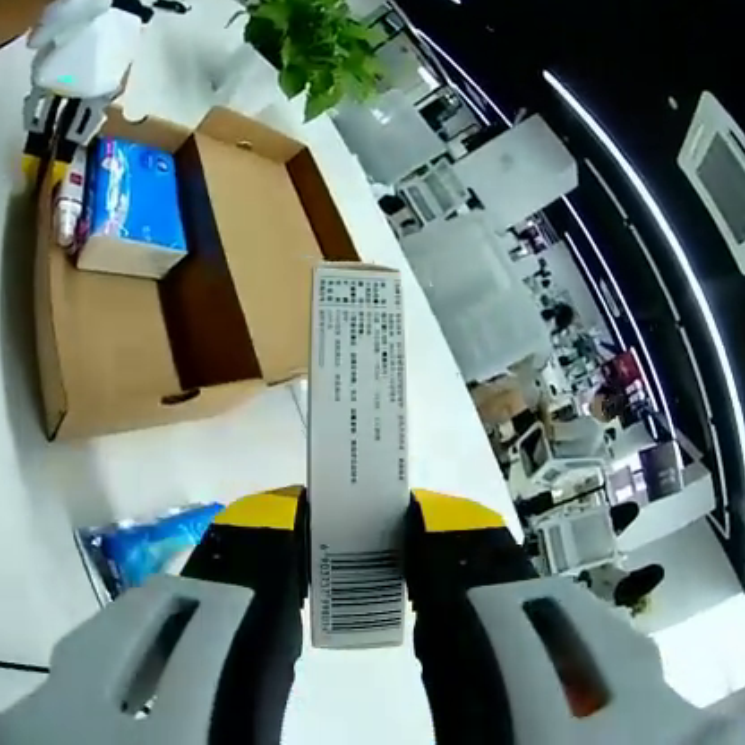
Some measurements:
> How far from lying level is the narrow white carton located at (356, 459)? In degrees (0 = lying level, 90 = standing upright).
18°
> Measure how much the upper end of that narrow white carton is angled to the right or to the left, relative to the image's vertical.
0°
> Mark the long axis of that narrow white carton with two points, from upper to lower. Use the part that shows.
(353, 265) and (356, 648)
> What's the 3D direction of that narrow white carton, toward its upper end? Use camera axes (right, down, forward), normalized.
(-0.02, -0.99, 0.11)
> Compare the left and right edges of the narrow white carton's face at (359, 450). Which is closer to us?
left
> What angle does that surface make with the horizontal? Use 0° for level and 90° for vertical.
48°
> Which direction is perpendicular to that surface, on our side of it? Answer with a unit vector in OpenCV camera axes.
(0.20, -0.12, -0.97)
